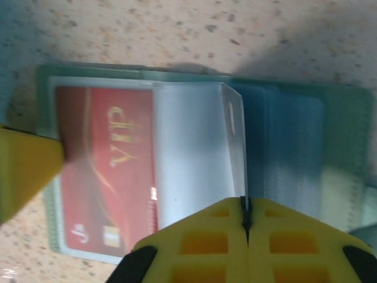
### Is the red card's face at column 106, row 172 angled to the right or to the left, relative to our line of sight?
Left.

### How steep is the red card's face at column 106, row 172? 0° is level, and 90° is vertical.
4 degrees.

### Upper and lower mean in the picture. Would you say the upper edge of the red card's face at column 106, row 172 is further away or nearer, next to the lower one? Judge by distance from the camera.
Nearer.

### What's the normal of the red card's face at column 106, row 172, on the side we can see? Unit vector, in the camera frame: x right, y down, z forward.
x=-0.43, y=0.26, z=-0.86

